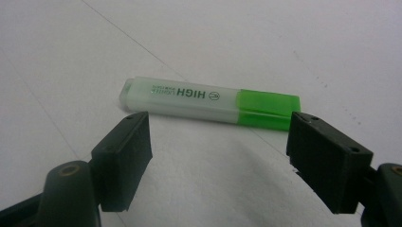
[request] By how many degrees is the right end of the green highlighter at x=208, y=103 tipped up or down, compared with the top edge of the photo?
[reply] 8° down
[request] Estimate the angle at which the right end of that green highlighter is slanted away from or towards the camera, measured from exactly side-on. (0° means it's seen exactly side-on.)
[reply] 3° towards the camera
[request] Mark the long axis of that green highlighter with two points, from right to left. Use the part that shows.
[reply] x=299, y=116 and x=120, y=91
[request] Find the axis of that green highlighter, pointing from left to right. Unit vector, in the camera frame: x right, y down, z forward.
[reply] (0.99, 0.14, -0.07)
